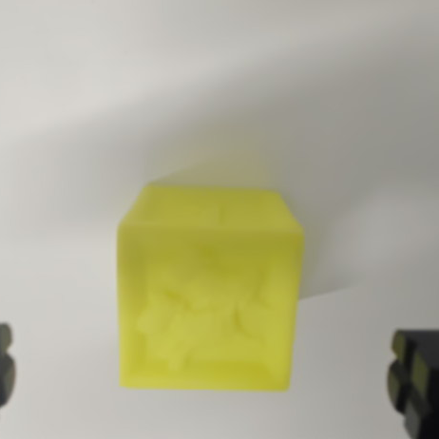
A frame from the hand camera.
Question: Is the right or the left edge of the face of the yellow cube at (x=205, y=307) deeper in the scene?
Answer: right

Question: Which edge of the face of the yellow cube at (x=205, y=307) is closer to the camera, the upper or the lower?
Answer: upper

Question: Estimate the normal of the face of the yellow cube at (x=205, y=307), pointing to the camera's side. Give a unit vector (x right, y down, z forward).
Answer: (0.16, 0.26, -0.95)

